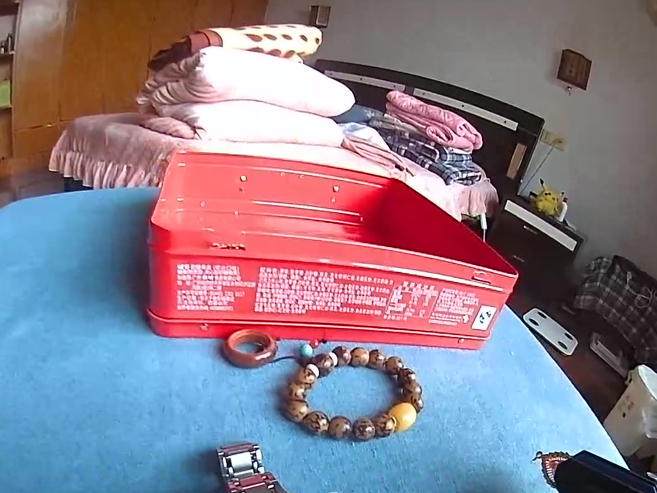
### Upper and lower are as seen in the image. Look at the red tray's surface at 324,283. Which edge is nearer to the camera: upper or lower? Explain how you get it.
Normal (right, down, forward): (0.27, 0.41, -0.87)
Result: the upper edge

